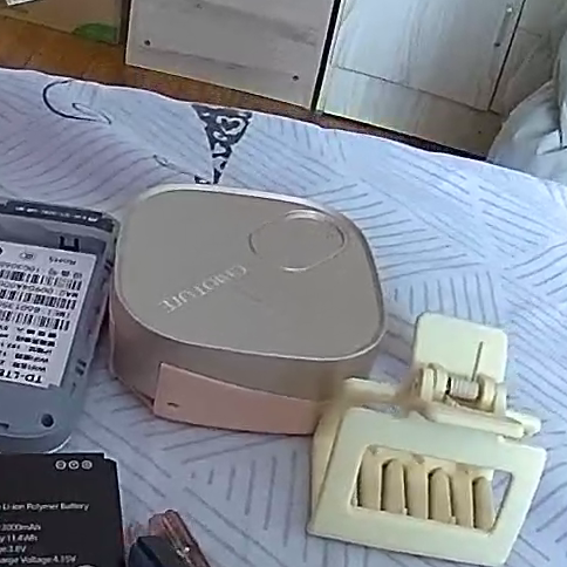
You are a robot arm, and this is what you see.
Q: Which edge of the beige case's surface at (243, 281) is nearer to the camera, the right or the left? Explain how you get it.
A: Normal (right, down, forward): x=0.20, y=-0.77, z=-0.61
Result: the left edge
